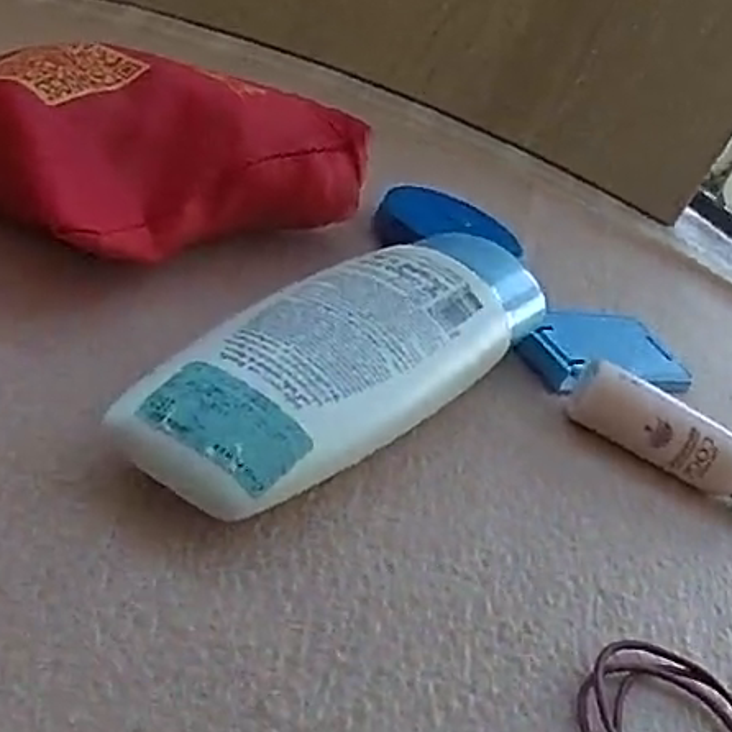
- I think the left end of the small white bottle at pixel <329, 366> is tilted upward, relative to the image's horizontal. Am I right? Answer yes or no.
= no
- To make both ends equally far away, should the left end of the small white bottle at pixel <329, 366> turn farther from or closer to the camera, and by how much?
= turn it 51° farther from the camera
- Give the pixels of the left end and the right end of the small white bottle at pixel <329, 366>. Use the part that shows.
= <145, 491> and <521, 256>
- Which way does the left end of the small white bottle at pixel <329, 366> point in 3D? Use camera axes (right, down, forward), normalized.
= [-0.53, 0.36, -0.76]
